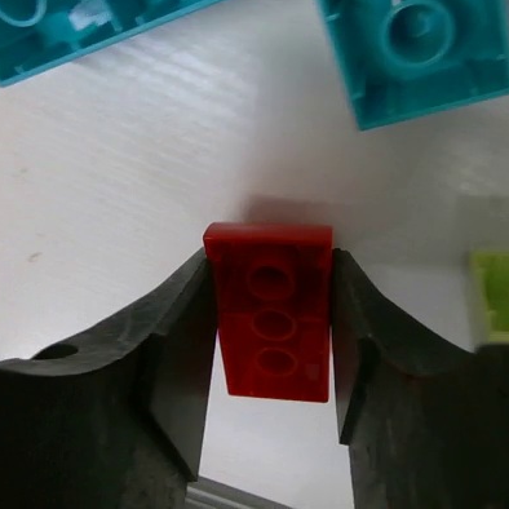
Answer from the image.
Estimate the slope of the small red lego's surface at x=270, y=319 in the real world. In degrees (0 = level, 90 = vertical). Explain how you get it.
Normal (right, down, forward): x=-0.16, y=0.53, z=-0.83
Up: x=-0.21, y=0.65, z=-0.73
Result: 9 degrees
